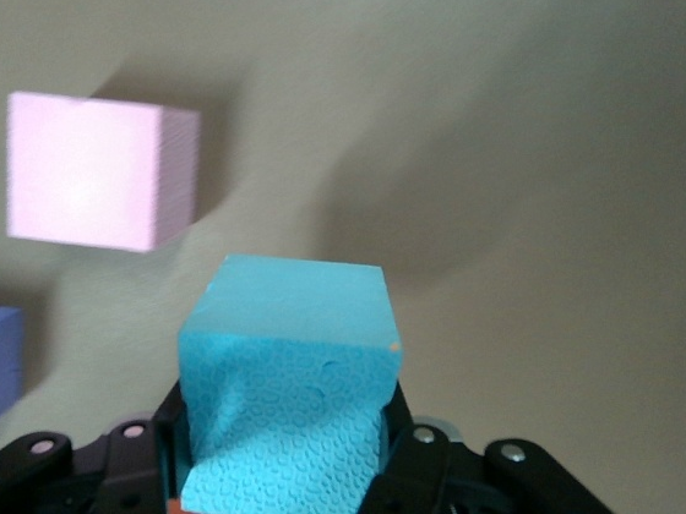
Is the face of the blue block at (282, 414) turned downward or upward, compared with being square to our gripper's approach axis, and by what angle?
down by 10 deg

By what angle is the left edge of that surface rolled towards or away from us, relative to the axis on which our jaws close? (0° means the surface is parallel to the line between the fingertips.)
away by 1 deg

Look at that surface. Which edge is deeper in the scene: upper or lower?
lower

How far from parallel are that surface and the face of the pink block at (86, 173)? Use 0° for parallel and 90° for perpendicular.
5 deg

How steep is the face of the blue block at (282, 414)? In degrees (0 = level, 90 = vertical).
5 deg

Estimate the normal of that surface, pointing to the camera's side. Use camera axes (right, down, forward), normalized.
x=0.03, y=0.32, z=-0.95

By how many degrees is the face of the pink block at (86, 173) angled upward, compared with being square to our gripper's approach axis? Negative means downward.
-5

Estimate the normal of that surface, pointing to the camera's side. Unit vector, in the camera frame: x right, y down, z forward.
x=0.00, y=0.24, z=-0.97

